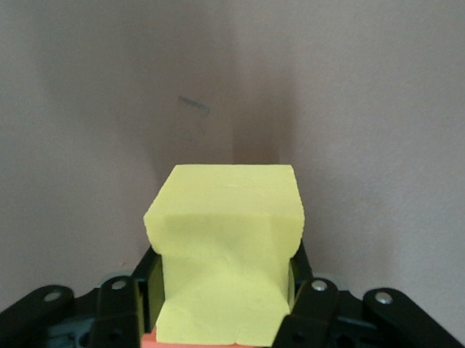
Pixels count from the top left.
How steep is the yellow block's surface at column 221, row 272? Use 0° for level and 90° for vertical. 3 deg
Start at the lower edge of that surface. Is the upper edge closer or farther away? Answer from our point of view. closer
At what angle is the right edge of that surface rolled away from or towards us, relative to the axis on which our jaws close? towards by 2 deg
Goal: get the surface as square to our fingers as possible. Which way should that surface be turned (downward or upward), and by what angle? turn it up by 6 deg
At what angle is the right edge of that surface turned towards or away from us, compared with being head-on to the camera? towards by 7 deg
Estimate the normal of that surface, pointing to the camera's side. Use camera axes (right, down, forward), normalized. x=-0.08, y=0.29, z=-0.95
